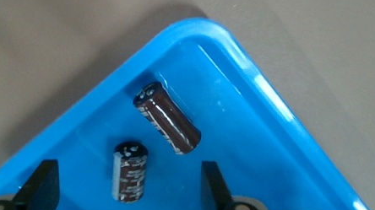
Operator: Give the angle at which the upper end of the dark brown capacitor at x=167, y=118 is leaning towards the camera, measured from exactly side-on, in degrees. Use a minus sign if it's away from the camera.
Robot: 27
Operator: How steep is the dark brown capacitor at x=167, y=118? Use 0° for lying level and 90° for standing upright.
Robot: 0 degrees.
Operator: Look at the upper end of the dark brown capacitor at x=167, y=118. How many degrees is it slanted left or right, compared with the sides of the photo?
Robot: 40 degrees left.
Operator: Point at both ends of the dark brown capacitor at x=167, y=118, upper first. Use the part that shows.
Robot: x=143, y=88 and x=193, y=149
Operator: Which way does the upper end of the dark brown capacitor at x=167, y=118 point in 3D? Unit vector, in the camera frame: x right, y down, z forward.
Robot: x=-0.55, y=-0.70, z=-0.45
